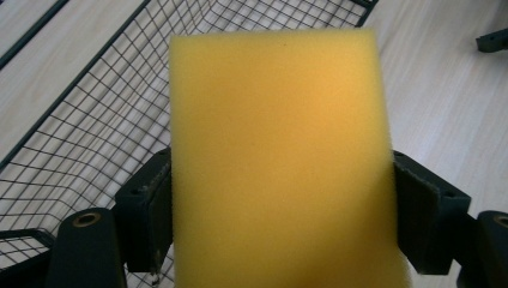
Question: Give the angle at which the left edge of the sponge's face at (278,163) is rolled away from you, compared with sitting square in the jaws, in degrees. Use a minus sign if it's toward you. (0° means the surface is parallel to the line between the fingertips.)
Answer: -2

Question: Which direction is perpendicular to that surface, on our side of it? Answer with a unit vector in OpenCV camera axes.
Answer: [0.04, -0.10, -0.99]

